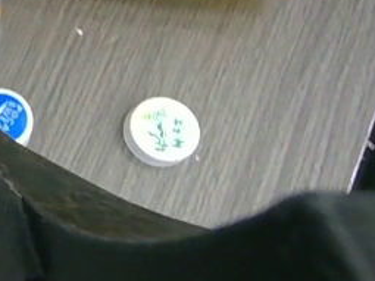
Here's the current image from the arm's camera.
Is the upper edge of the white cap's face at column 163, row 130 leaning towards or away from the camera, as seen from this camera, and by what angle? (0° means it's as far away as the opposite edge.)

Away by 15°.

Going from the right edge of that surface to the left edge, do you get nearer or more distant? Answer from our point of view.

Nearer.

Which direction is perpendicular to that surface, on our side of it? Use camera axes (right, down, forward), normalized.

[0.28, -0.23, -0.93]

